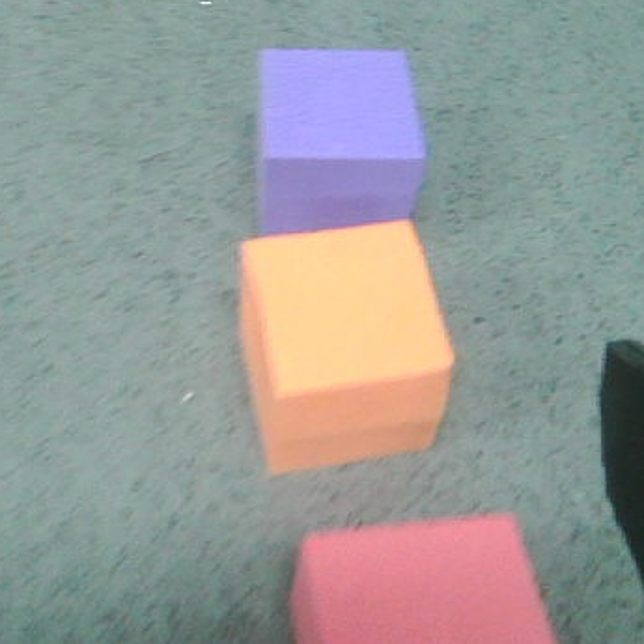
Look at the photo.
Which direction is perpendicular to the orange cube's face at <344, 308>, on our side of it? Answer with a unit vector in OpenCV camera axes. (0.09, -0.52, -0.85)
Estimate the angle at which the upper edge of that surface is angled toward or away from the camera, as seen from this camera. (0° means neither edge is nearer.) 32° away.
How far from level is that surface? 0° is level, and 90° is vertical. 0°.
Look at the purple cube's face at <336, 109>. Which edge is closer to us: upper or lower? Lower.
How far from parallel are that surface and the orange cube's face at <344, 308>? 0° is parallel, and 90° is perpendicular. 1°.
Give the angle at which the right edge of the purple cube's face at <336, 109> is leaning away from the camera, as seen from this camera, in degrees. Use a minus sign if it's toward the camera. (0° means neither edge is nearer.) 9
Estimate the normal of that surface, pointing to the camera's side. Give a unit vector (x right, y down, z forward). (0.10, -0.51, -0.85)
